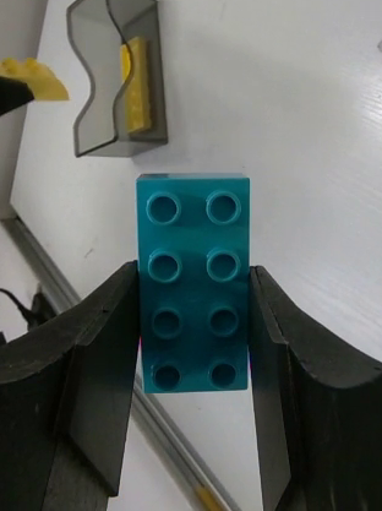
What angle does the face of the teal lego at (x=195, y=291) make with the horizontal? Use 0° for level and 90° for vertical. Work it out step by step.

Normal (right, down, forward): (0.00, 0.19, -0.98)
Up: (-0.76, 0.07, -0.65)
Result: 49°

